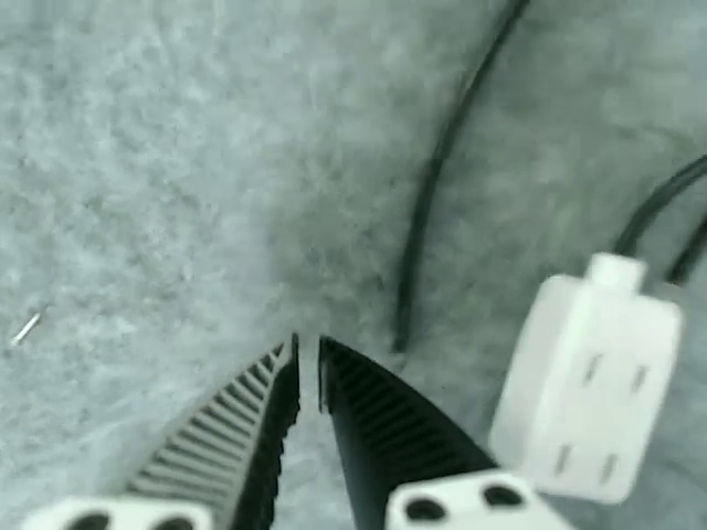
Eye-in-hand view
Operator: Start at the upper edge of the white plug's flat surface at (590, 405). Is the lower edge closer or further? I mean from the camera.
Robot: Further.
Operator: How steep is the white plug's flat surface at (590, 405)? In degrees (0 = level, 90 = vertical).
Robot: 10°.
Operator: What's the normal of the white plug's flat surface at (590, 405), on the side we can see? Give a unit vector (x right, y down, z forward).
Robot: (0.02, 0.07, -1.00)
